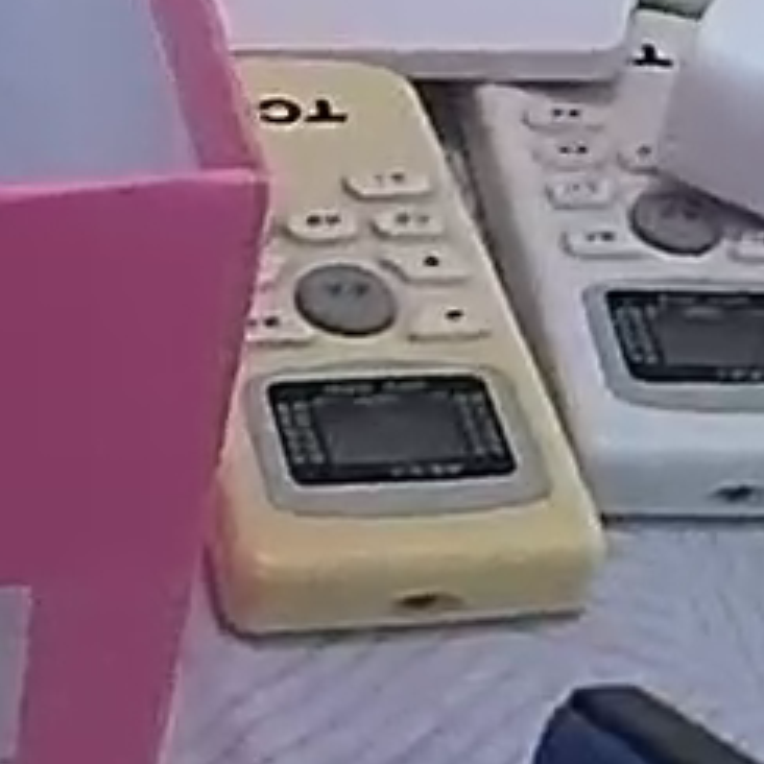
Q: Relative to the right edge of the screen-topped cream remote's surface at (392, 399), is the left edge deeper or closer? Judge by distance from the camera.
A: Closer.
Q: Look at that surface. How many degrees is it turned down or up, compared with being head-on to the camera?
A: 47° up.
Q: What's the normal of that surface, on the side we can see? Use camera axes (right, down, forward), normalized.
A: [0.19, -0.73, -0.66]
